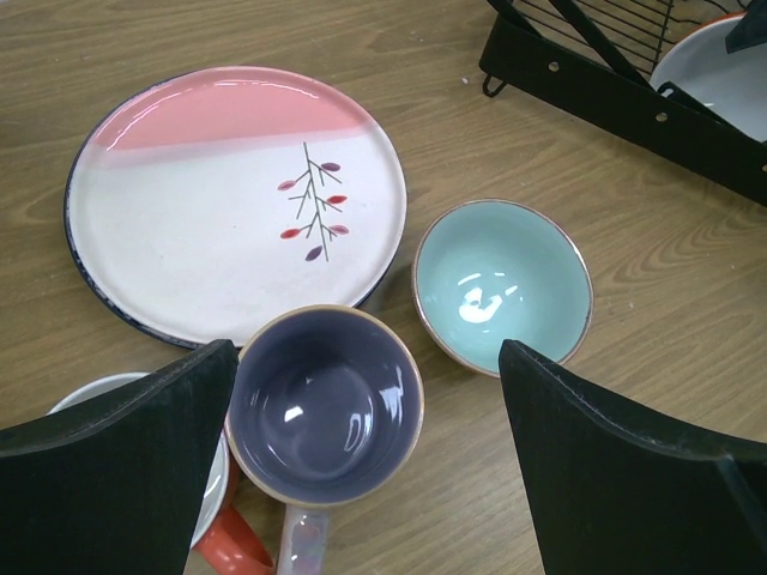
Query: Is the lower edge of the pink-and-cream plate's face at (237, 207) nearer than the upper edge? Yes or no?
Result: Yes
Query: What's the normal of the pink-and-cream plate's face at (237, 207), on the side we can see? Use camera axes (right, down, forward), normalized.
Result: x=0.15, y=-0.38, z=-0.91
